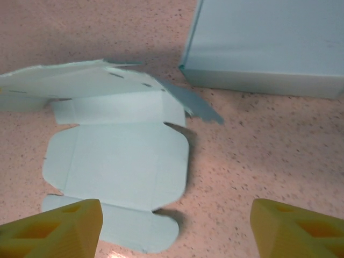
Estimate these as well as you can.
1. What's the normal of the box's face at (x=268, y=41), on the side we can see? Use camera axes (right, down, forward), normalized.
[-0.38, -0.26, -0.89]
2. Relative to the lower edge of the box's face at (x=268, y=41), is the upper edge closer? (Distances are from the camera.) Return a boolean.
false
